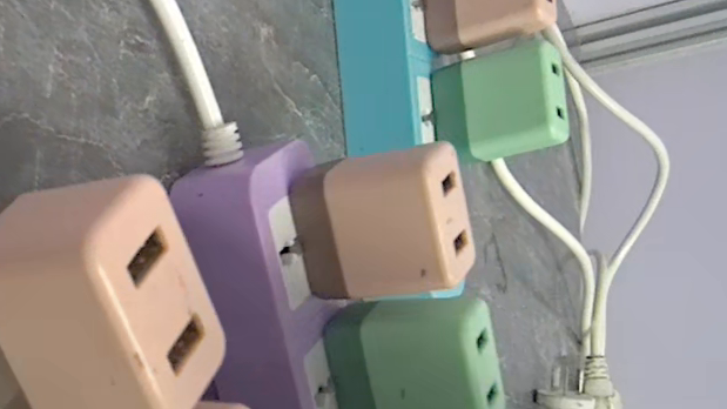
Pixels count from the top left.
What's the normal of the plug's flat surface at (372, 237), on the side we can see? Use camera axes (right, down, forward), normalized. (-0.34, 0.28, -0.90)
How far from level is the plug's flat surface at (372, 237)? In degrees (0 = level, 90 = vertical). 89 degrees.
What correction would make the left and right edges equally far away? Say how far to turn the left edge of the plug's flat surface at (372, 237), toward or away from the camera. Turn it toward the camera by 21 degrees.
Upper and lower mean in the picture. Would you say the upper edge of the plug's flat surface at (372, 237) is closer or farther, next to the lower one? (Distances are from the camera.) Closer.
